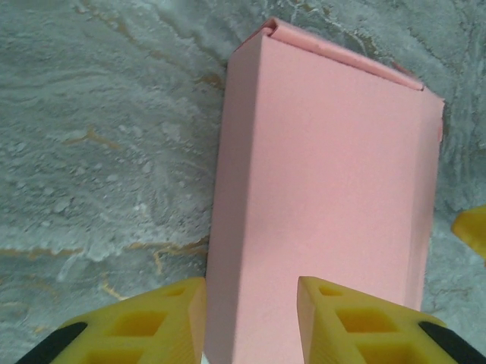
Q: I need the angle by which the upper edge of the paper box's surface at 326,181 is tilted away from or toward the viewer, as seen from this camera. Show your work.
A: Normal (right, down, forward): (0.44, 0.05, -0.90)
Result: Toward the viewer by 4°
